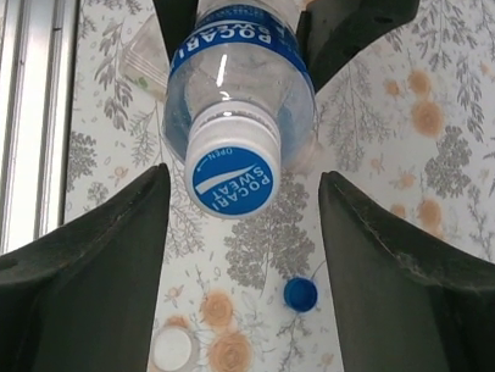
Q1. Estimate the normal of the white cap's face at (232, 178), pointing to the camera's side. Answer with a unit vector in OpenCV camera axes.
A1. x=-0.03, y=0.54, z=-0.84

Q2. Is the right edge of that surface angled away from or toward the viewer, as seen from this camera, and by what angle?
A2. toward the viewer by 4 degrees

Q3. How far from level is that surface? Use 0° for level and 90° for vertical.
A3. 42 degrees

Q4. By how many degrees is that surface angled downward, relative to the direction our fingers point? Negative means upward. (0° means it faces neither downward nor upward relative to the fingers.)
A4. -25

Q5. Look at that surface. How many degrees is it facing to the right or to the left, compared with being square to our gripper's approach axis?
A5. to the left by 1 degree

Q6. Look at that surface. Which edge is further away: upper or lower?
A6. the lower edge

